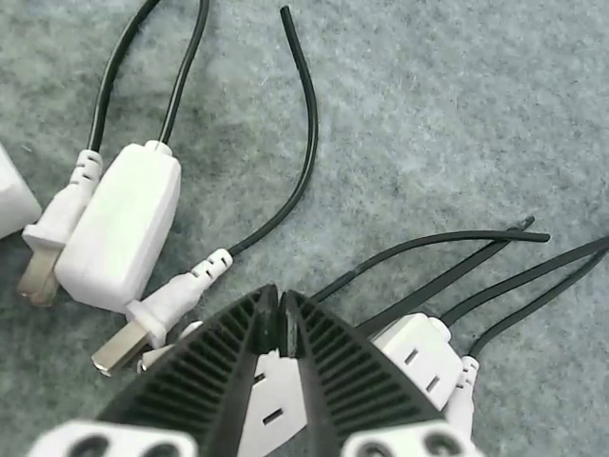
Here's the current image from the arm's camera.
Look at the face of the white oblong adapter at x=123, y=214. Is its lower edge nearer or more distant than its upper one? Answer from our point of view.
nearer
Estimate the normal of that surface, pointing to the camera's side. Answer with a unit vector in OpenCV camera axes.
[0.22, -0.34, -0.92]
